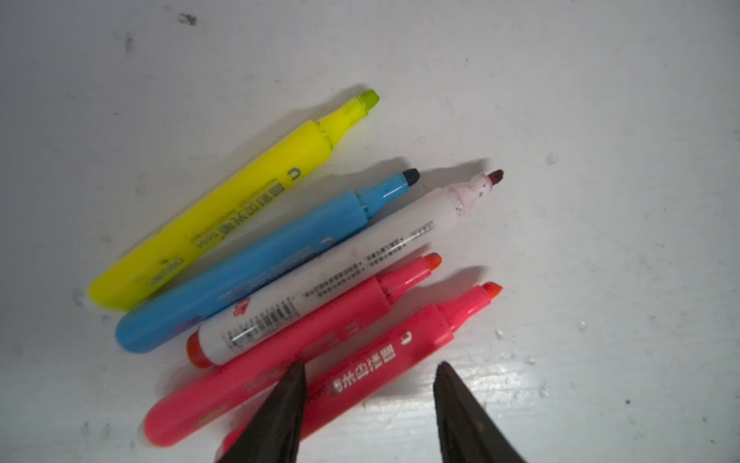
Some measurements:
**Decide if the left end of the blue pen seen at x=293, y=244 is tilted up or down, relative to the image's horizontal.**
down

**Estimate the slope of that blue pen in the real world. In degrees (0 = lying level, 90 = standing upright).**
0 degrees

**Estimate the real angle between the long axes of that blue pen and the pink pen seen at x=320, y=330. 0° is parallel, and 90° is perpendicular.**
1 degree

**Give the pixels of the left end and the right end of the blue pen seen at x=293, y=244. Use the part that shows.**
x=119, y=345 and x=418, y=172

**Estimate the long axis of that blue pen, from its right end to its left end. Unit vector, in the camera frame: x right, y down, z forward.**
x=-0.88, y=0.48, z=-0.04

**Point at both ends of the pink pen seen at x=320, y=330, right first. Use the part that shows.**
x=439, y=256 and x=145, y=437

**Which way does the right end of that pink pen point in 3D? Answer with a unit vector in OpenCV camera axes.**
x=0.87, y=-0.49, z=0.06

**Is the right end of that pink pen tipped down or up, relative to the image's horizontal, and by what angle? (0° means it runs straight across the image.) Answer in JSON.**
{"direction": "up", "degrees": 32}

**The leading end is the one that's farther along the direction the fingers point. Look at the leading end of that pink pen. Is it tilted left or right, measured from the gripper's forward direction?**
right

